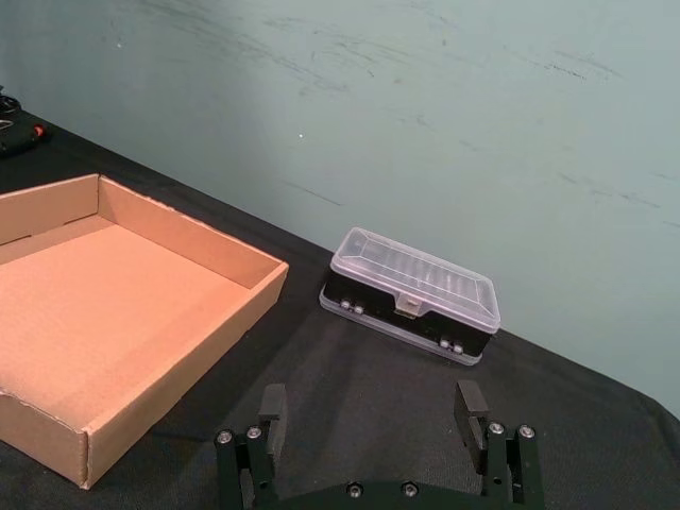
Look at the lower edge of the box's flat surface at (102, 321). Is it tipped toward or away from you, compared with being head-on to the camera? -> toward
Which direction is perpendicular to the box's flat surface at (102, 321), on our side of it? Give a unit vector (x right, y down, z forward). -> x=0.32, y=-0.84, z=-0.44
